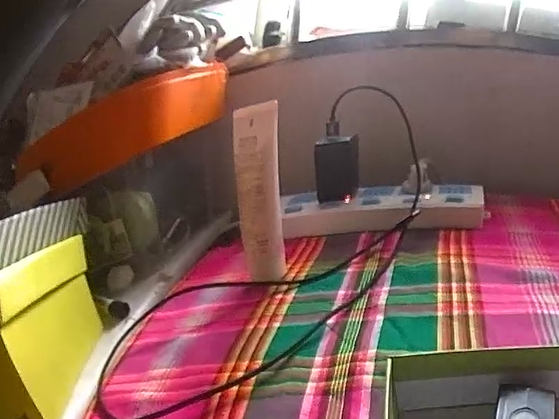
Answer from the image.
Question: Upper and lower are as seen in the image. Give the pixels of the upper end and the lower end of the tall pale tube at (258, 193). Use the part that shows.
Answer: (257, 103) and (269, 284)

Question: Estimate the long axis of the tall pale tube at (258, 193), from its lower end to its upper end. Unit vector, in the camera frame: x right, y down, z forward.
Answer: (-0.14, -0.97, -0.20)

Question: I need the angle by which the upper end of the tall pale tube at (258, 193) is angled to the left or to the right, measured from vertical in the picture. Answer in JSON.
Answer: {"direction": "left", "degrees": 4}

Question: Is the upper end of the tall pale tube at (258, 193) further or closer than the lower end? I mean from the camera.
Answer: closer

